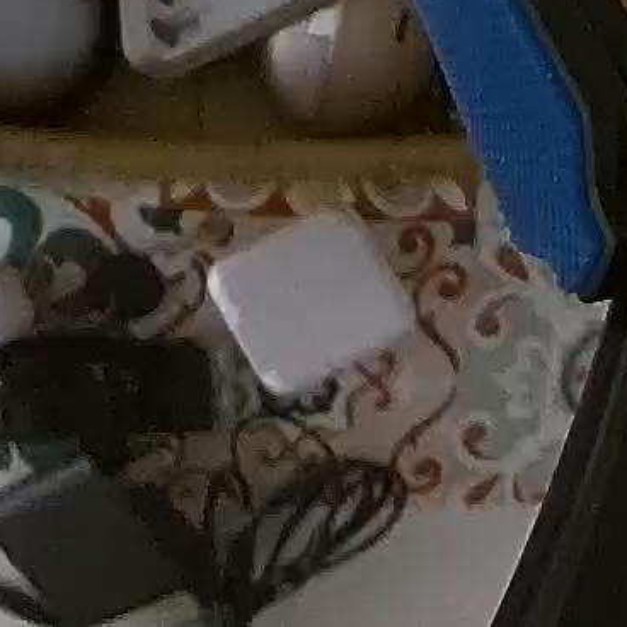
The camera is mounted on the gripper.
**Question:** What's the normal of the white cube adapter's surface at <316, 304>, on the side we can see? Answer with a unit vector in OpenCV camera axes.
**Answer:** x=0.02, y=0.11, z=-0.99

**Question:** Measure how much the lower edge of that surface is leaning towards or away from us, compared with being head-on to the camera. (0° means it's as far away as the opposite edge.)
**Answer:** away by 6°

